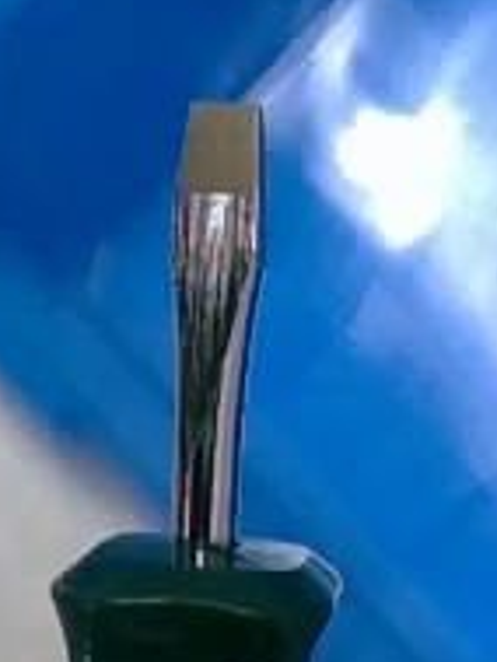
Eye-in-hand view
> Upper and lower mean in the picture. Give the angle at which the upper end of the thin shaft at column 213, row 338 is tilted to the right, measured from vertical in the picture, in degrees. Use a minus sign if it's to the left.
4
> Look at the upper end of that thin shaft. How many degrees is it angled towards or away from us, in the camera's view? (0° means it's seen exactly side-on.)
2° away from us
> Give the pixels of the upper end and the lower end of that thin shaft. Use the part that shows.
column 228, row 103 and column 199, row 555
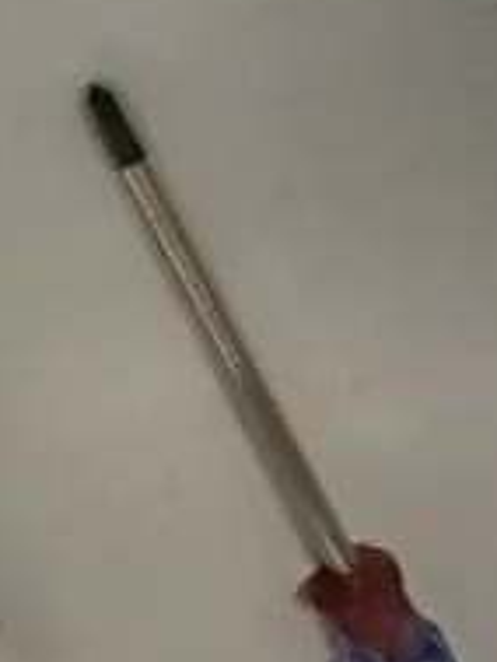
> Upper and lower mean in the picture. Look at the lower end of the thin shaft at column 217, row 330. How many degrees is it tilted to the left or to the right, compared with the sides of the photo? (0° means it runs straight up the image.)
27° to the right
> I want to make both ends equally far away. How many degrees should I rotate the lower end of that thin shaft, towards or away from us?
turn it 36° towards us
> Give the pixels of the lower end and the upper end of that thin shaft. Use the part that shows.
column 340, row 573 and column 91, row 86
